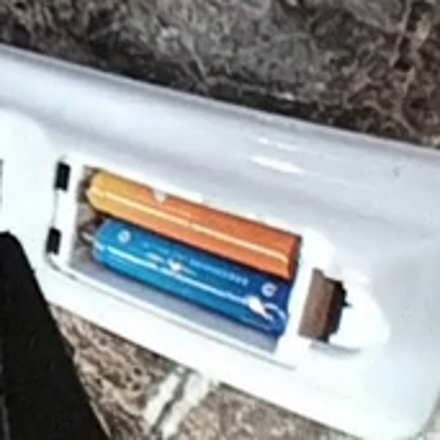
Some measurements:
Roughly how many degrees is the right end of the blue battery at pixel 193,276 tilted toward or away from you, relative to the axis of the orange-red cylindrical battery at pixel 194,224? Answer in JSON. {"direction": "toward", "degrees": 2}
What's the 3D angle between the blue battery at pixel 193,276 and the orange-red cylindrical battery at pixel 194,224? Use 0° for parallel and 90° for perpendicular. 2°
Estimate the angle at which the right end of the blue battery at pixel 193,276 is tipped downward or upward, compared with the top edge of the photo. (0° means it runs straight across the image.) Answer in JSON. {"direction": "down", "degrees": 21}
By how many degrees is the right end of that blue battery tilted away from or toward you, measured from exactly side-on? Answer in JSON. {"direction": "toward", "degrees": 28}
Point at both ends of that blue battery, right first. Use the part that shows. 292,313 and 95,236
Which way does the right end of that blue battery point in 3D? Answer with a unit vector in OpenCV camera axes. [0.84, 0.30, -0.46]
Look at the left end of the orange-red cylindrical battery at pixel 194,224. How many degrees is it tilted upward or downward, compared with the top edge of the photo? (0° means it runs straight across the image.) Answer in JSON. {"direction": "up", "degrees": 20}
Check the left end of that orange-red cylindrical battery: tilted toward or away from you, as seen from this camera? away
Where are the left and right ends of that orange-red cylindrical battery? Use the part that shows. 89,185 and 301,260
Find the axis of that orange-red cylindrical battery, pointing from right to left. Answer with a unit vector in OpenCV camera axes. [-0.85, -0.31, 0.43]
